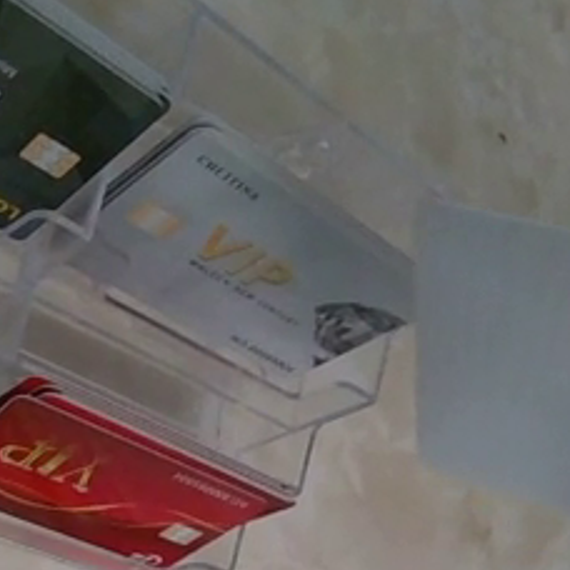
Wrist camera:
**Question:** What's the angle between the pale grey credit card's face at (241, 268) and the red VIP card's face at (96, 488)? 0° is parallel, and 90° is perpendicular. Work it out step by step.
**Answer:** Normal (right, down, forward): (0.03, 0.80, -0.61)
Other normal: (0.15, 0.71, -0.69)
Result: 10 degrees.

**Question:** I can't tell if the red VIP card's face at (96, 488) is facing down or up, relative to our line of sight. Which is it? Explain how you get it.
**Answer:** Normal (right, down, forward): (0.15, 0.71, -0.69)
Result: Down.

